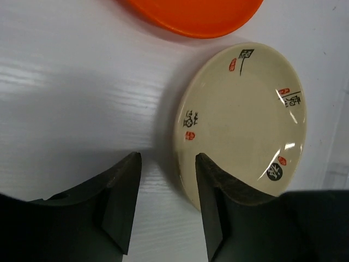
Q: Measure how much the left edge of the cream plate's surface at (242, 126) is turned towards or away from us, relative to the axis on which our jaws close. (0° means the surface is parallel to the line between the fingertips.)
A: Towards us by 27°
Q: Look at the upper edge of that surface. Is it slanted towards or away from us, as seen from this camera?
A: Towards us
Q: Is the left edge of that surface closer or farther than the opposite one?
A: Closer
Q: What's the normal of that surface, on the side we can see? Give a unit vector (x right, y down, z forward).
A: [0.45, 0.14, -0.88]
